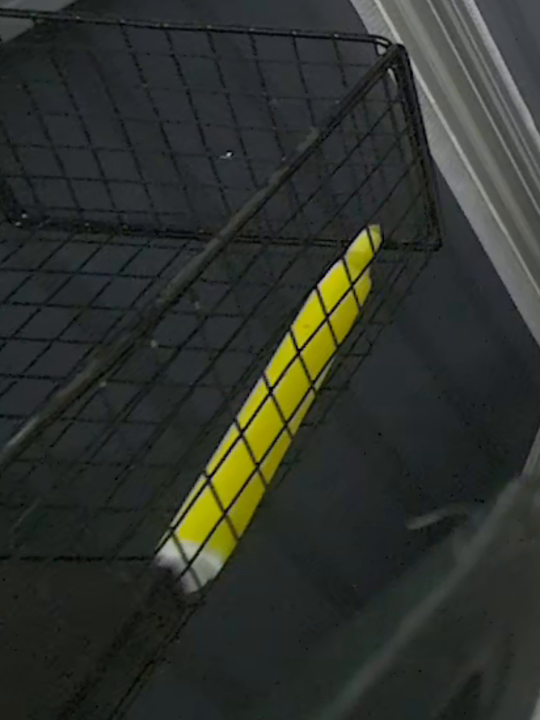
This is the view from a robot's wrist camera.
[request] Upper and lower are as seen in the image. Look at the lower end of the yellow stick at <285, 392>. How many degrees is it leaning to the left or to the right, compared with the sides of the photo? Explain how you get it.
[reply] Ends: lower <174, 590>; upper <377, 227>
Result: Left by 29 deg.
